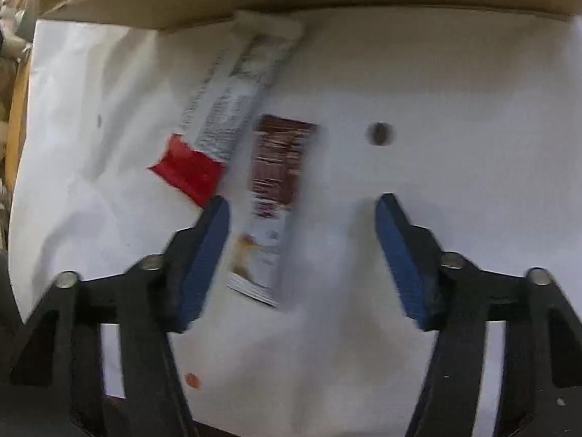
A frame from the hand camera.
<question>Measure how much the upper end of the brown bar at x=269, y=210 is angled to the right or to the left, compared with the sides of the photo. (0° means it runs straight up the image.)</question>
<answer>12° right.</answer>
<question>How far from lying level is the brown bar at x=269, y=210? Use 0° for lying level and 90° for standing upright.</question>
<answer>1°.</answer>
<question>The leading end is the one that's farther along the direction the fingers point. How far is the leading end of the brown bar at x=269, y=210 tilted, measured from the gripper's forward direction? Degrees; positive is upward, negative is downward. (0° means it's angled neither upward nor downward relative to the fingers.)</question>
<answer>71</answer>
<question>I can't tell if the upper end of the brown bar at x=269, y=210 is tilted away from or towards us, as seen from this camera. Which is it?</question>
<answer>Towards.</answer>
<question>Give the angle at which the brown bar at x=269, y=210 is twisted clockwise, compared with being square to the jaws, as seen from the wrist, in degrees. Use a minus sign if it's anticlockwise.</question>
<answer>13</answer>
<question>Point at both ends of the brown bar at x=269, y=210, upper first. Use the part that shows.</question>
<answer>x=289, y=118 and x=250, y=301</answer>
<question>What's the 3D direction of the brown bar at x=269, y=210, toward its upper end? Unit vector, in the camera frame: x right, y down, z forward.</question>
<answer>x=0.21, y=-0.95, z=-0.23</answer>
